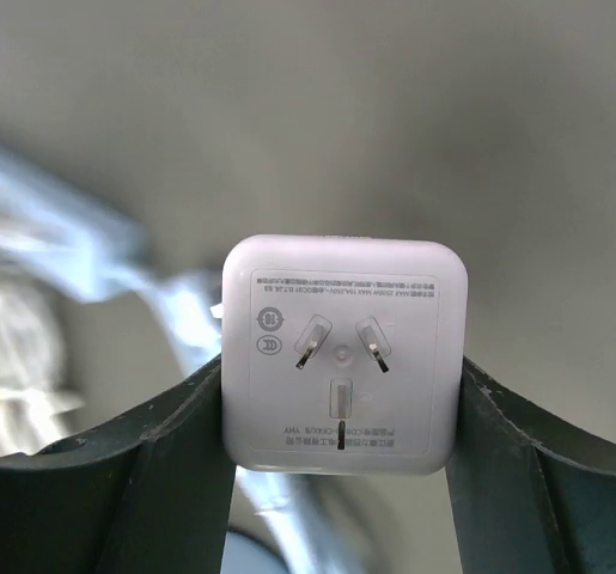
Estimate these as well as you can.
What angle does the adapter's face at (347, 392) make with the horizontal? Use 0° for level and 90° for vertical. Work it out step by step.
Normal (right, down, forward): (-0.10, 0.08, -0.99)
Up: (-0.51, 0.28, -0.82)
Result: 28 degrees.
